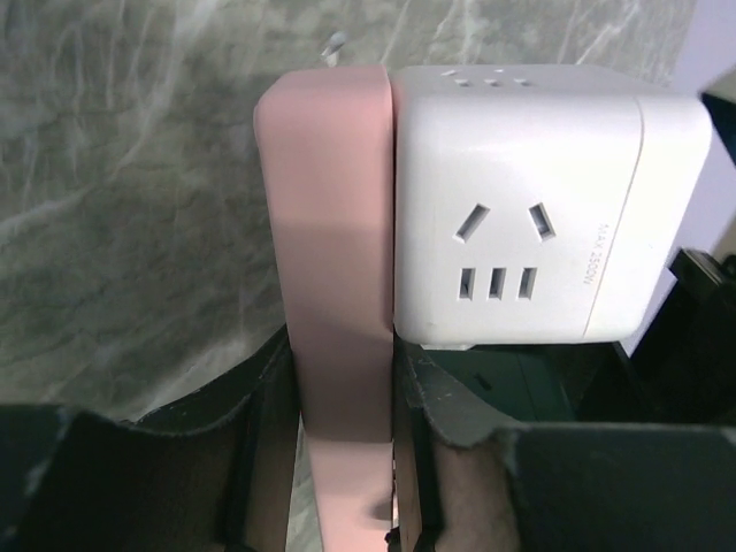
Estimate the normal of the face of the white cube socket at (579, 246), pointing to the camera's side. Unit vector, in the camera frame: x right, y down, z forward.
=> (-0.03, 0.48, -0.88)
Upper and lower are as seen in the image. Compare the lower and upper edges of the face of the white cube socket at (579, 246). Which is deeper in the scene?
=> The lower edge
